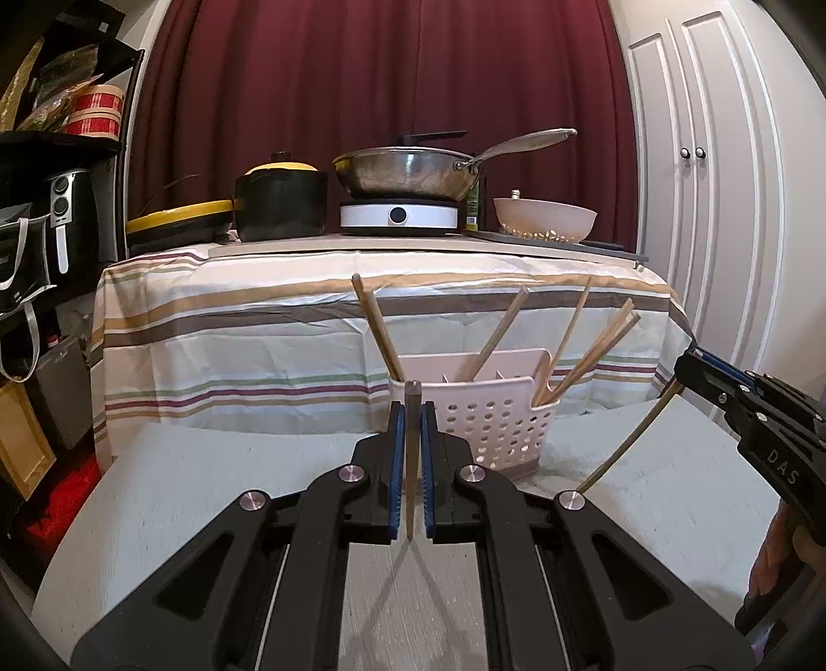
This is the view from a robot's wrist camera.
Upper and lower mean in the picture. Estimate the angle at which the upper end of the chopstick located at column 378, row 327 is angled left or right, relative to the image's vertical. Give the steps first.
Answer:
Ends: upper column 355, row 273; lower column 401, row 382
Result: Left by 23°.
